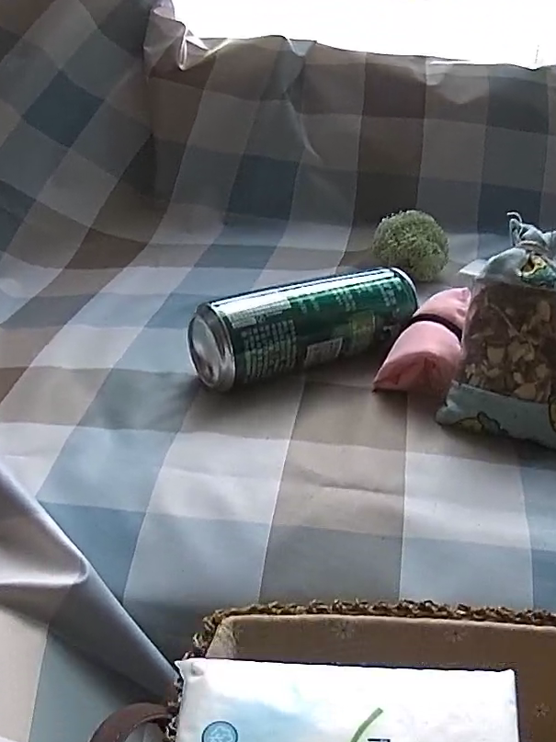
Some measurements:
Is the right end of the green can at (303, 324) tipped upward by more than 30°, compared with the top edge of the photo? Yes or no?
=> No
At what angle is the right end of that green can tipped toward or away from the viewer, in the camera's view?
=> 29° away from the viewer
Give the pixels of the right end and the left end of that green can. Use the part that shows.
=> (417, 297) and (191, 357)
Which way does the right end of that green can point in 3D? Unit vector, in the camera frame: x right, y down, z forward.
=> x=0.86, y=-0.27, z=0.43
